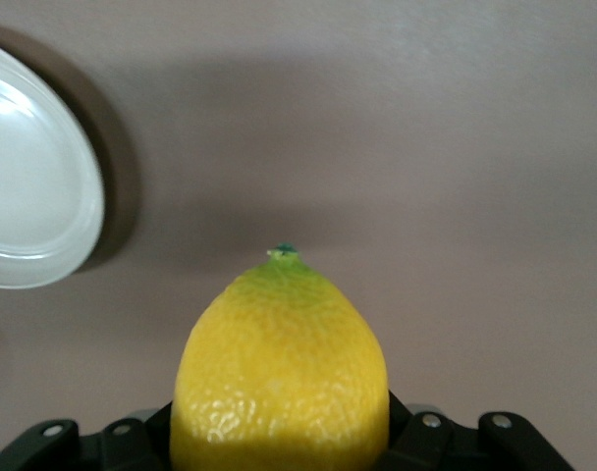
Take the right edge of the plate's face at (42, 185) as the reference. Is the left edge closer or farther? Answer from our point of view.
farther

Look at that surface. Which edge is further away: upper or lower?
the lower edge

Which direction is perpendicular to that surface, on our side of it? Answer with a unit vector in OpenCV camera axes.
x=-0.13, y=0.38, z=-0.92

